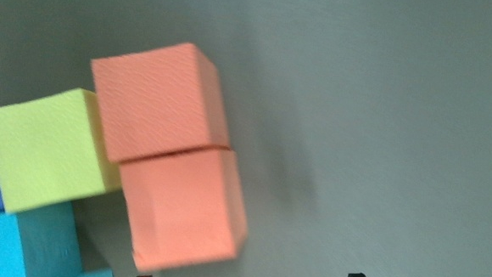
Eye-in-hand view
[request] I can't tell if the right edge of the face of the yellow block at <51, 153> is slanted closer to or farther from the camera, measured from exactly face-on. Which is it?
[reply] closer
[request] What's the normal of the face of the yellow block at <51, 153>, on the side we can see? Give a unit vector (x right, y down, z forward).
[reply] x=-0.11, y=-0.05, z=-0.99
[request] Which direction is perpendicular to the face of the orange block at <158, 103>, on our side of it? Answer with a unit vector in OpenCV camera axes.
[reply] x=-0.12, y=-0.06, z=-0.99
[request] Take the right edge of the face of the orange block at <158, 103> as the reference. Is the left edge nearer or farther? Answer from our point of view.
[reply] farther
